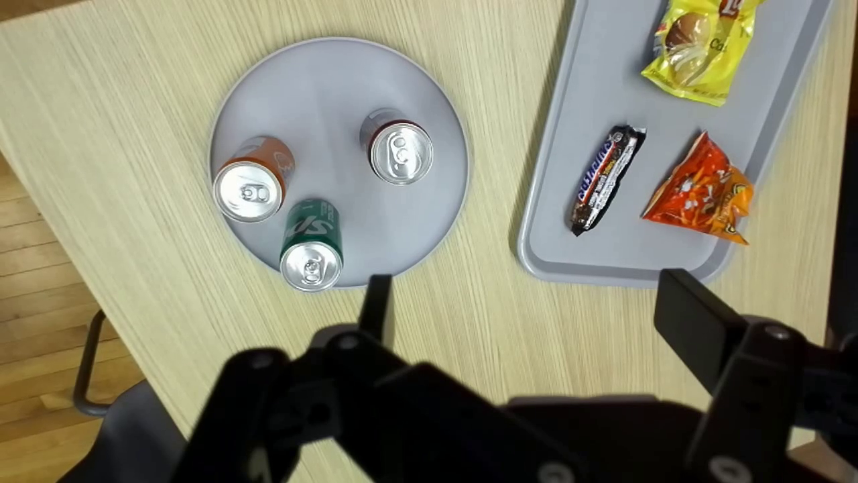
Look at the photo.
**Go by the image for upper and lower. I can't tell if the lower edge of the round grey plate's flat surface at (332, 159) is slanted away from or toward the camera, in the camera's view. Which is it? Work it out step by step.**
Normal (right, down, forward): x=0.18, y=0.39, z=-0.90
Result: away from the camera

